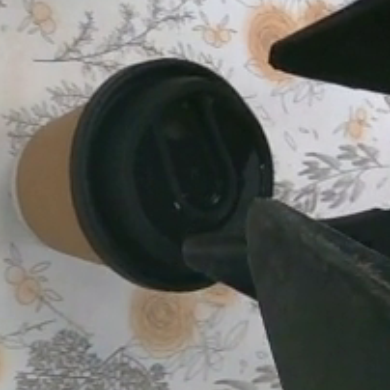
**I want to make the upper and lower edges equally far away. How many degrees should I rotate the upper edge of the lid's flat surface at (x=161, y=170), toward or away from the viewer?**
Turn it 3° toward the viewer.

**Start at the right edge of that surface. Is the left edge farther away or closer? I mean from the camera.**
Closer.

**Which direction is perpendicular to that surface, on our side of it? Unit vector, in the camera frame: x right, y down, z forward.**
(0.58, -0.02, -0.81)

